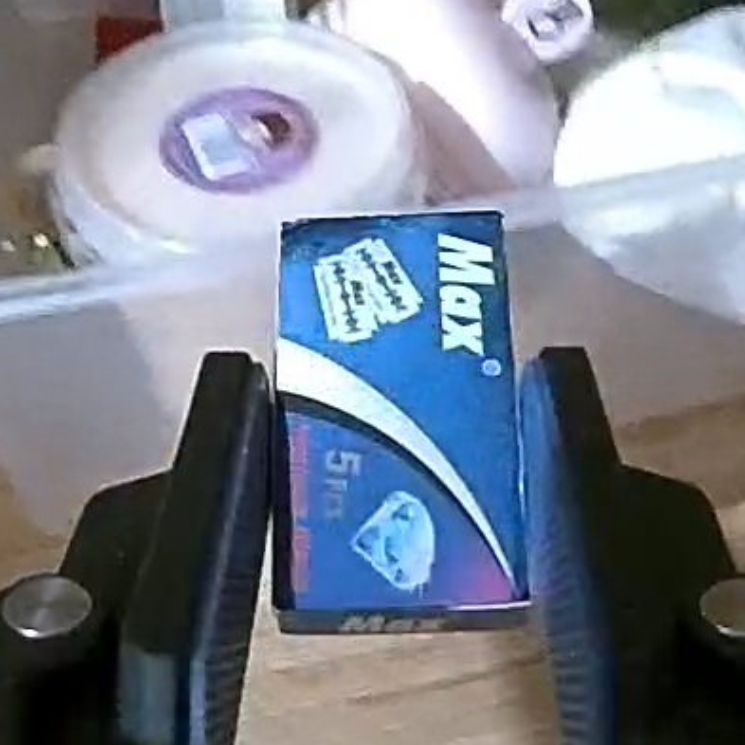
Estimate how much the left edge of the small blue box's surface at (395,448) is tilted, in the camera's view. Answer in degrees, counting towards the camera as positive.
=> -3
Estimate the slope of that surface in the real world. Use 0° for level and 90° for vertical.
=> 18°
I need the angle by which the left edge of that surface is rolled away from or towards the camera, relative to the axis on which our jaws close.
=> 3° away from the camera
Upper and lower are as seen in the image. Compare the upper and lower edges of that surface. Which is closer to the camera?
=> the lower edge
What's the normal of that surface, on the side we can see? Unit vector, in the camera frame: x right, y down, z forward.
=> [-0.06, -0.36, -0.93]
